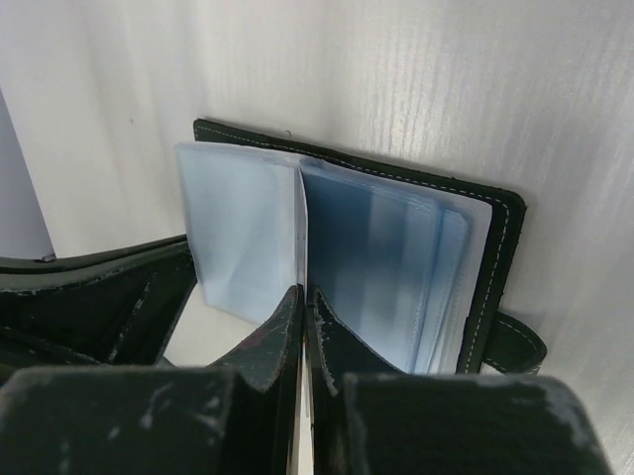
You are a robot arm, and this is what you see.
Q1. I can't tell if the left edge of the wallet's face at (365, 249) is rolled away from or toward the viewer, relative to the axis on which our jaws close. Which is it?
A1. away

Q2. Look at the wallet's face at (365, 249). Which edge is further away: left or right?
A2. left

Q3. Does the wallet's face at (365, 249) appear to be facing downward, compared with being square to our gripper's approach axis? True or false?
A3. false

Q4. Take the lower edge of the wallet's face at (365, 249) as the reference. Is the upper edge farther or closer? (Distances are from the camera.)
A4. closer

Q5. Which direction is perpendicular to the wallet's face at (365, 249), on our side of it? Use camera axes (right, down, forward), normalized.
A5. x=-0.60, y=0.35, z=-0.72

